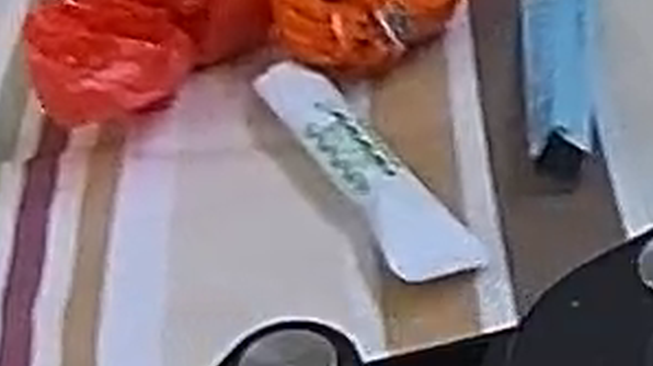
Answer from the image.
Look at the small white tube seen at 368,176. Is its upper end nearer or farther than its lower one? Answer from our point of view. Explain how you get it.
Ends: upper 273,62; lower 468,285
Axis, lower to upper (right, down, forward): (-0.45, -0.54, 0.72)
Result: Farther
